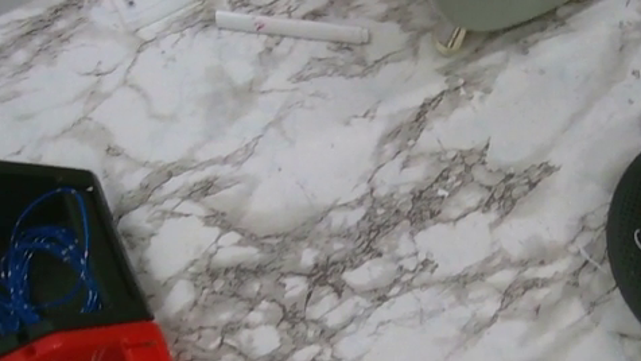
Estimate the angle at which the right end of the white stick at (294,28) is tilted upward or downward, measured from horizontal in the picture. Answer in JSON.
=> {"direction": "down", "degrees": 6}
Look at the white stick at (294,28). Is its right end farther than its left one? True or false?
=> false
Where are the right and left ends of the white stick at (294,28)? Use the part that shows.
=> (369,36) and (216,20)
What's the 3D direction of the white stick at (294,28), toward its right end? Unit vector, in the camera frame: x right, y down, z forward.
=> [0.98, 0.09, -0.15]
